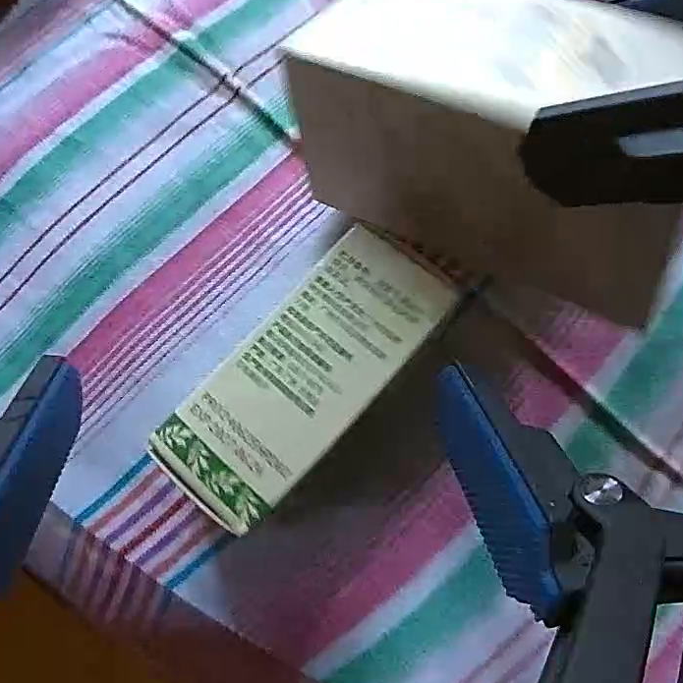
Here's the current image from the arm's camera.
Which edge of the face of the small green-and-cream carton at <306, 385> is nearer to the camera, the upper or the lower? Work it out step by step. Normal (right, down, forward): x=-0.08, y=-0.30, z=-0.95
Result: lower
